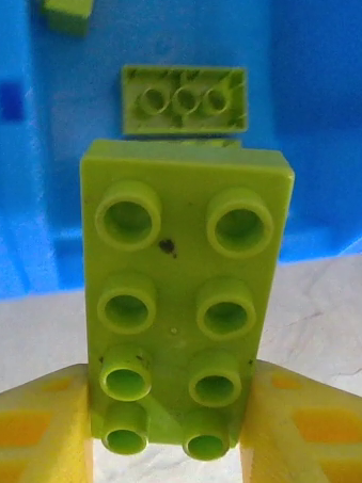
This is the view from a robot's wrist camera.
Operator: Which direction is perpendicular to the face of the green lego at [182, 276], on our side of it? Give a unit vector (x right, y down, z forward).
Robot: (0.01, 0.43, -0.90)
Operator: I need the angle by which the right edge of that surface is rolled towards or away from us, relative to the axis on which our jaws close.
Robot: 2 deg towards.
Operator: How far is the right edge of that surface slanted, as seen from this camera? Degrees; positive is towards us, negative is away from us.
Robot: -1
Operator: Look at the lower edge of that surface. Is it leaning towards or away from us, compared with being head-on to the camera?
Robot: Away.
